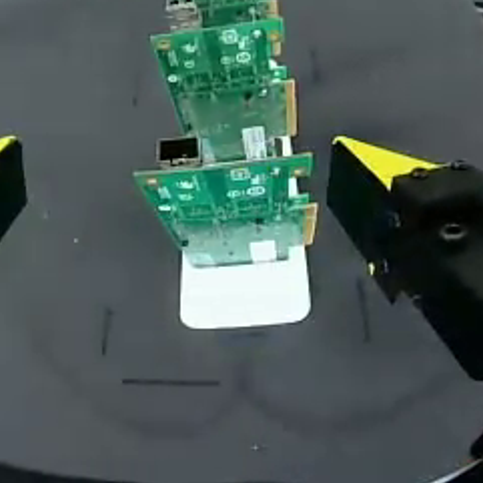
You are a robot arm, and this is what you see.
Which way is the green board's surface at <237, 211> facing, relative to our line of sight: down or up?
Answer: Down
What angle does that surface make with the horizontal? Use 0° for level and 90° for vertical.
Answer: 90°
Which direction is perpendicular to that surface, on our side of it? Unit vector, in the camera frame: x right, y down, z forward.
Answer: x=0.06, y=0.93, z=-0.35
